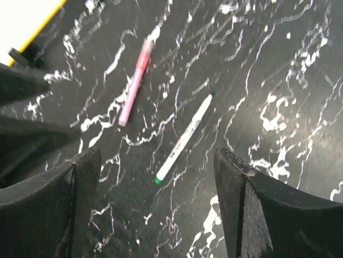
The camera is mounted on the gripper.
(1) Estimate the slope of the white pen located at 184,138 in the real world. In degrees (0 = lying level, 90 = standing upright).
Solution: 0°
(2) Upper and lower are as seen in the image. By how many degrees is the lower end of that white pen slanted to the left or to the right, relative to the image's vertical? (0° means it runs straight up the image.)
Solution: 32° to the left
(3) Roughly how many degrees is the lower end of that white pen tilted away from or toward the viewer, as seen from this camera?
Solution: 6° away from the viewer
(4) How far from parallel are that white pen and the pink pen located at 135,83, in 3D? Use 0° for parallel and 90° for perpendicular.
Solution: 17°
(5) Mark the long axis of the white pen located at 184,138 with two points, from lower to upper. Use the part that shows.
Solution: 156,183 and 213,93
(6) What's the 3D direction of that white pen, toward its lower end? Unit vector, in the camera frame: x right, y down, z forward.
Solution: x=-0.53, y=0.84, z=0.09
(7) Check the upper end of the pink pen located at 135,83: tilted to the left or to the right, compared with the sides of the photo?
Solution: To the right
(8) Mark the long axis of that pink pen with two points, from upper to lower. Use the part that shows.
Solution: 149,40 and 121,126
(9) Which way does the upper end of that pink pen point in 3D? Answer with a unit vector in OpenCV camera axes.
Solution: x=0.30, y=-0.95, z=0.05
